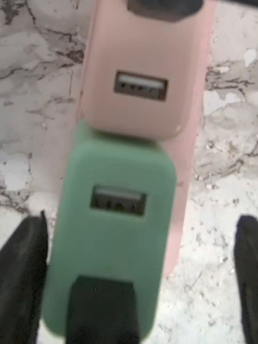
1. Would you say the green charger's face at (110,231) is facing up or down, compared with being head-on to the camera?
down
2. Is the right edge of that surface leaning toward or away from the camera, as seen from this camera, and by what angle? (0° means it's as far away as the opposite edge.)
0 deg
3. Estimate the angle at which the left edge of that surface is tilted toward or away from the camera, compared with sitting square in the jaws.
toward the camera by 3 deg
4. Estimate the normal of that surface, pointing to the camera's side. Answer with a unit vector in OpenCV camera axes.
(0.04, 0.22, -0.97)
